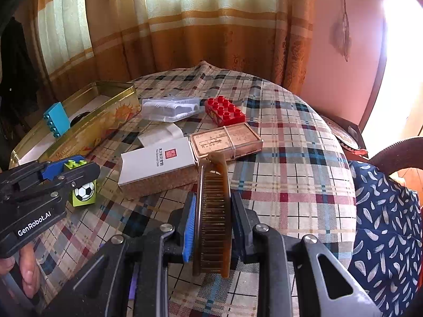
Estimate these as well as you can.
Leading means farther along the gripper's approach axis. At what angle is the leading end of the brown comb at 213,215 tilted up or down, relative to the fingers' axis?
Up by 30°.
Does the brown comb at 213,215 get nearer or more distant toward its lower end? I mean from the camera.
Nearer.
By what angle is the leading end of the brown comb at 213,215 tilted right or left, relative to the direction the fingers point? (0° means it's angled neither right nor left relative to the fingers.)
Right by 1°.
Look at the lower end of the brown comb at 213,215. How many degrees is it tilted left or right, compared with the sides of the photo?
Left by 1°.
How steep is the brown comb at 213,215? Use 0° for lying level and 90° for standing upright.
0°.
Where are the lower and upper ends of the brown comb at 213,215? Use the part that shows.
212,277 and 213,151
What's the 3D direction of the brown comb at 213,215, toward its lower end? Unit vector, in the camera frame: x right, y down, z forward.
(-0.01, 0.72, -0.69)
